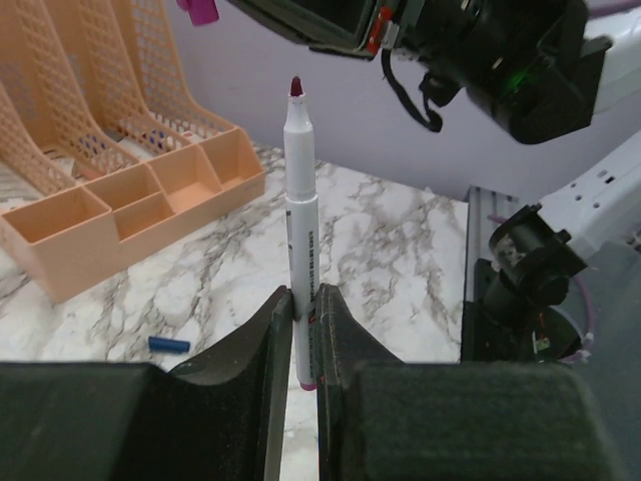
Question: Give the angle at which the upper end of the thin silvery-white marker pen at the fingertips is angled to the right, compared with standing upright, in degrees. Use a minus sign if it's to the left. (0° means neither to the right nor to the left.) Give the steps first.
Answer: Ends: upper <298, 77>; lower <306, 390>
Axis, lower to upper (right, down, forward): [0.00, -0.85, -0.53]
Up: [0.13, -0.75, -0.65]
Result: -8

